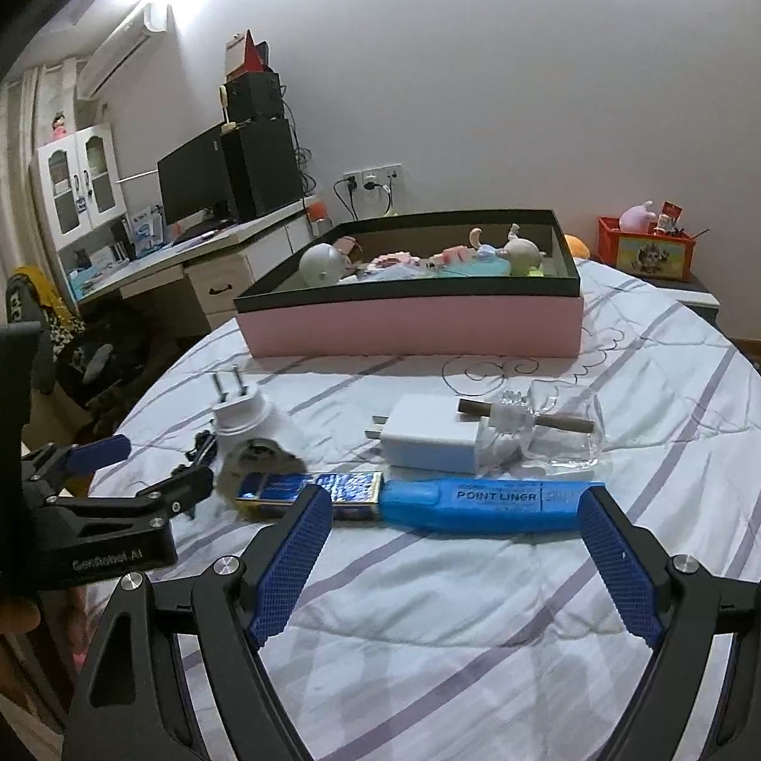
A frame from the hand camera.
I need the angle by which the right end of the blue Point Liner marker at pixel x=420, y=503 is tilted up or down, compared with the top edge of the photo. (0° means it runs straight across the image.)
4 degrees down
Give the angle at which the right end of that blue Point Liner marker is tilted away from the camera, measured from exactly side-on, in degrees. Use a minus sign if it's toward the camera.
-18
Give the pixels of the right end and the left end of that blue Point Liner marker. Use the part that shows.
x=603, y=507 and x=239, y=479
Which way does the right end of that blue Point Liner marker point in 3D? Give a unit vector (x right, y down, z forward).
[0.94, 0.00, -0.35]
